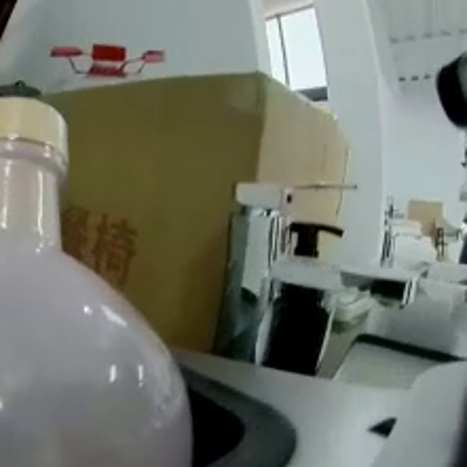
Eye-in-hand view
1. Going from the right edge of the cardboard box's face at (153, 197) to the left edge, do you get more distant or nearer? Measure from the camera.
More distant.
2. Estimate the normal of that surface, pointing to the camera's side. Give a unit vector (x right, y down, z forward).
(-0.36, 0.07, -0.93)
